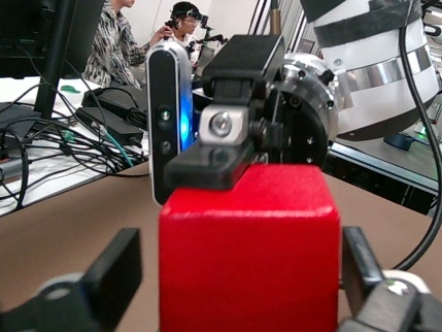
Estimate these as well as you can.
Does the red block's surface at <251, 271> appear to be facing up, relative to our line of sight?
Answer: No.
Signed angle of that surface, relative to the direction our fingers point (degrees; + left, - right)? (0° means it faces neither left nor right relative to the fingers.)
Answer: -1
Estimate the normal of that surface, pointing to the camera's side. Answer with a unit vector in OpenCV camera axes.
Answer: [-0.10, 0.14, -0.98]
